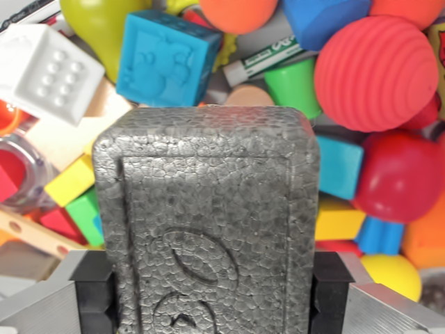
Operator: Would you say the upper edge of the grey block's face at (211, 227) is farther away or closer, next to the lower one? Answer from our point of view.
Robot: Closer.
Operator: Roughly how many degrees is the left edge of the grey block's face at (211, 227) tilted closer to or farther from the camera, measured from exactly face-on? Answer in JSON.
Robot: {"direction": "farther", "degrees": 9}
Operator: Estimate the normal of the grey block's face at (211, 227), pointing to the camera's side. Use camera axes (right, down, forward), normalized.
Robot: x=-0.10, y=0.33, z=-0.94
